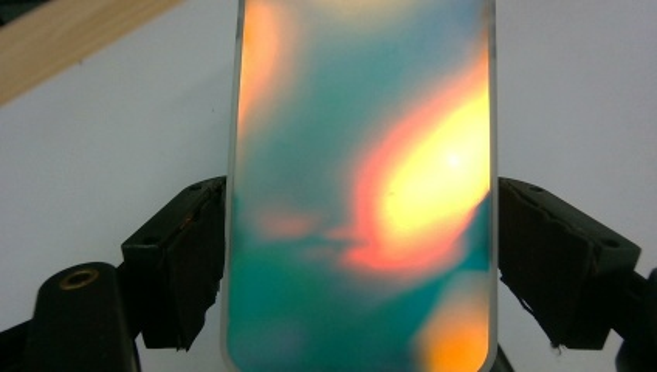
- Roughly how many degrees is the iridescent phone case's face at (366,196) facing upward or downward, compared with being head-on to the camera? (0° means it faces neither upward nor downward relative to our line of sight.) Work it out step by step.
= Normal (right, down, forward): (0.00, -0.06, -1.00)
Result: Up by 2°.
